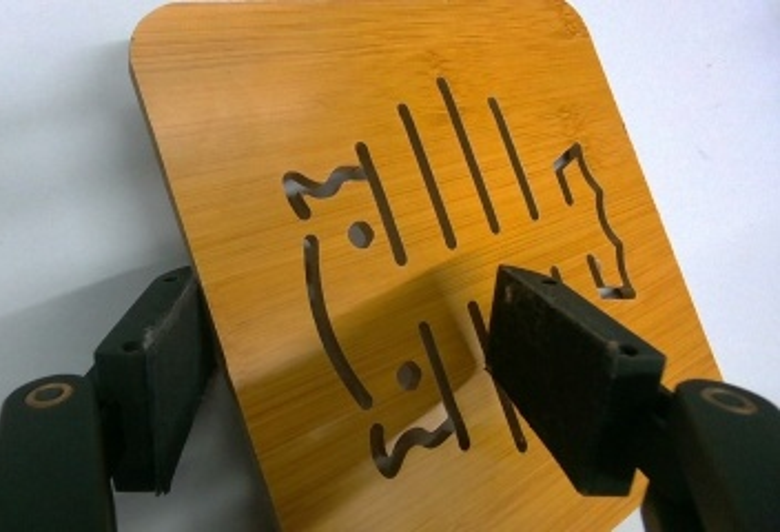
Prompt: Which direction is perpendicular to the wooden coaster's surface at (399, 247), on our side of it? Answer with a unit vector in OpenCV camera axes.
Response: [0.50, -0.17, -0.85]

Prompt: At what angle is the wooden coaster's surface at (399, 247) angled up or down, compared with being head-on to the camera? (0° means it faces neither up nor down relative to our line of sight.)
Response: 14° up.

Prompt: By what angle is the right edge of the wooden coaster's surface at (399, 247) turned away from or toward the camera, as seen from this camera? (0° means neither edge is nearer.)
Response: 32° away from the camera.

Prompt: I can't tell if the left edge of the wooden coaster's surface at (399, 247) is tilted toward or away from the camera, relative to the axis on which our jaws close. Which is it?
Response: Toward the camera.

